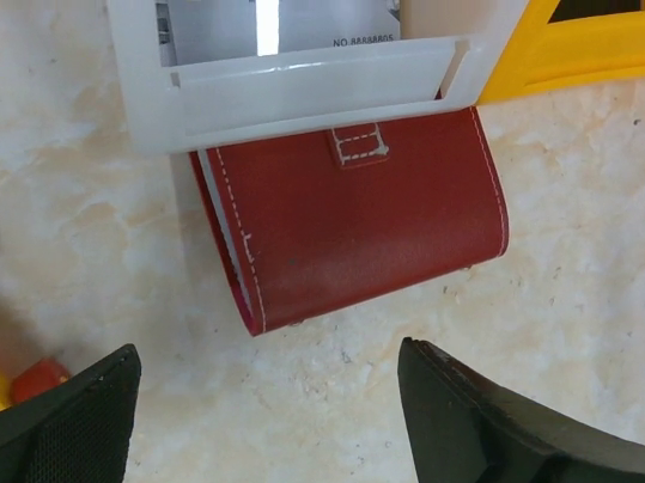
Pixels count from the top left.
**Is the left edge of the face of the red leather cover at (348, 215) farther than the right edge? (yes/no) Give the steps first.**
Normal (right, down, forward): (0.35, -0.11, -0.93)
Result: No.

